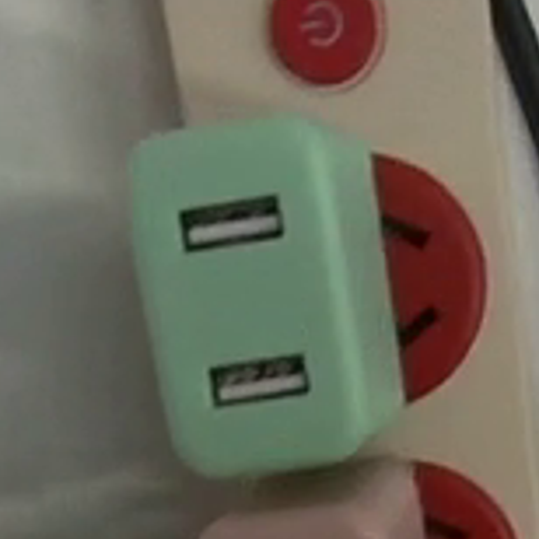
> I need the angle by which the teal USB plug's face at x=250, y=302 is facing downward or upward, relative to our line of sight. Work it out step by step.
Normal (right, down, forward): x=-0.13, y=0.07, z=-0.99
Result: 5° down
